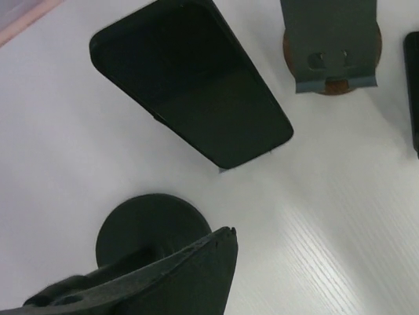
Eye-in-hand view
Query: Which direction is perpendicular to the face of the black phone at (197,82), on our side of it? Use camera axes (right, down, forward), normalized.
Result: x=0.19, y=0.77, z=-0.62
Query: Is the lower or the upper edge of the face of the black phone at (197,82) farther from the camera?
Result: lower
